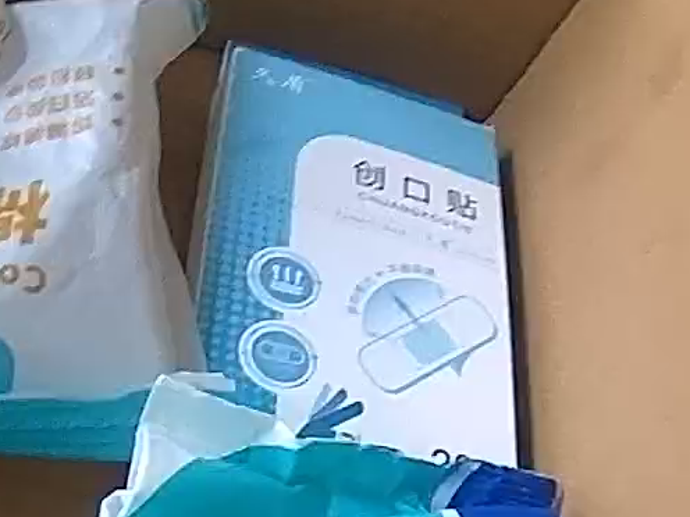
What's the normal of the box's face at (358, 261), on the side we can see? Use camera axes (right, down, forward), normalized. [0.35, -0.57, -0.75]
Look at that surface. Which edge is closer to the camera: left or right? left
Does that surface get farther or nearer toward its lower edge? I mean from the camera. nearer
